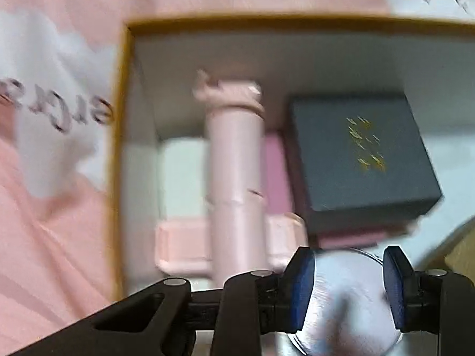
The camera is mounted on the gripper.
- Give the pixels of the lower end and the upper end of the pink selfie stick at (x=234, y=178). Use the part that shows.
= (x=240, y=285) and (x=235, y=71)
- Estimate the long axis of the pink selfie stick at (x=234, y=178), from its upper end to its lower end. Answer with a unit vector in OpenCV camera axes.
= [0.02, 0.95, -0.30]
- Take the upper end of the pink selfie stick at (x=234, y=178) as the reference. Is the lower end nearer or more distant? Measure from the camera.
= Nearer.
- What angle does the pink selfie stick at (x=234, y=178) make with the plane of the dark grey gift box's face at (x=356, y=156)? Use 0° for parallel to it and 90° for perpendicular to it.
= 10 degrees.
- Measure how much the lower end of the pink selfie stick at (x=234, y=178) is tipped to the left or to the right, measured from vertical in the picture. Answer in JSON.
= {"direction": "right", "degrees": 1}
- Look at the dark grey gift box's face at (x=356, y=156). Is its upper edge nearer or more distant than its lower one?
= More distant.
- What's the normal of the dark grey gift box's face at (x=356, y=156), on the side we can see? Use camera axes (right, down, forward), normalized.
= [0.01, -0.47, -0.88]
